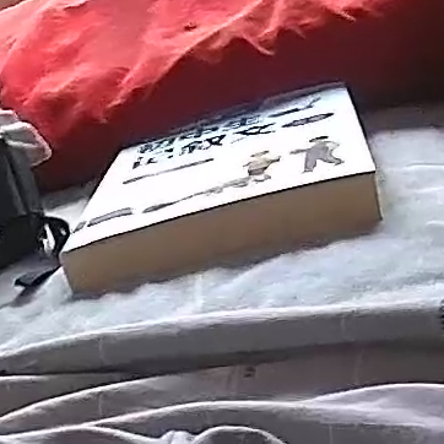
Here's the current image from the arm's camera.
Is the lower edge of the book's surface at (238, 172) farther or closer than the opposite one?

closer

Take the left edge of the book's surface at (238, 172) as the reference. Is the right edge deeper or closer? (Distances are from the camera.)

closer

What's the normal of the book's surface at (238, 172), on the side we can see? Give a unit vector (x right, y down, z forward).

[-0.29, -0.91, -0.30]

